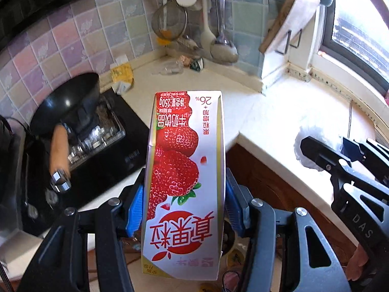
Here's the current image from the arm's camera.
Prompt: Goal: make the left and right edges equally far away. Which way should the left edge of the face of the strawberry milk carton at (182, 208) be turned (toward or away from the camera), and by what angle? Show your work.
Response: Normal (right, down, forward): (-0.03, -0.35, -0.93)
Result: turn it toward the camera by 6 degrees

